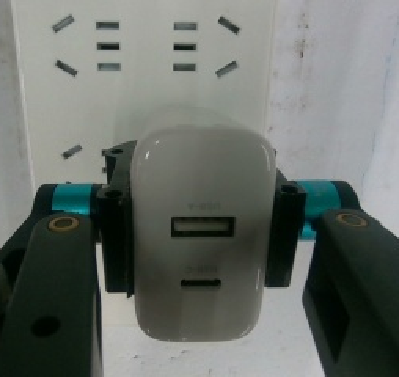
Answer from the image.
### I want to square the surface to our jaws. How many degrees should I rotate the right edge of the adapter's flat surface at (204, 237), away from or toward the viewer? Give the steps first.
Normal (right, down, forward): (0.11, 0.30, -0.95)
Line between the fingertips: (0.99, 0.01, 0.12)
Result: 0°

